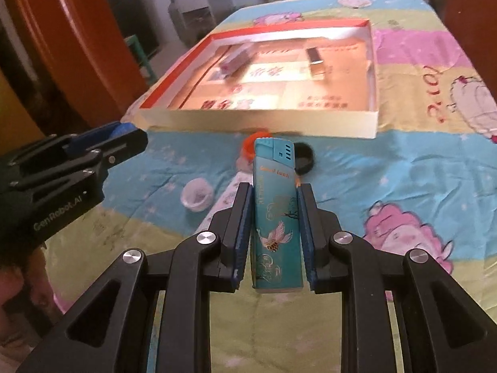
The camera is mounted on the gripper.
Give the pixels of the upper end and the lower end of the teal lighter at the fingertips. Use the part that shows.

274,137 and 277,292

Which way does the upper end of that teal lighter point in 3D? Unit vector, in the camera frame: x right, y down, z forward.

x=0.03, y=-0.93, z=0.38

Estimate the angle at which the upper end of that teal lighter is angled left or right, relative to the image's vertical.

left by 1 deg

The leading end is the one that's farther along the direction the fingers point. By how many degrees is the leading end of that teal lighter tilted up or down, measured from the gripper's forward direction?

up by 39 deg

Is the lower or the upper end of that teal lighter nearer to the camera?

lower

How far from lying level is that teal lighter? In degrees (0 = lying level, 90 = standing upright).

11 deg

